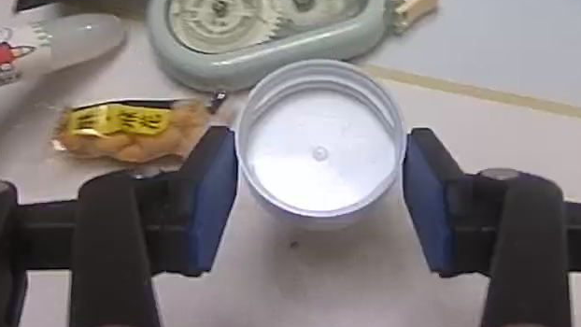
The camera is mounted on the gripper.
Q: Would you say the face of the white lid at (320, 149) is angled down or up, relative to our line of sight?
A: Up.
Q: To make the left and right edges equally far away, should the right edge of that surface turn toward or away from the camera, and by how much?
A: 0 deg.
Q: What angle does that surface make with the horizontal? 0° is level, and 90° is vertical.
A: 7 deg.
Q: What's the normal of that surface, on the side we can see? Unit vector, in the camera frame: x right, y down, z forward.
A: [-0.04, -0.26, -0.96]
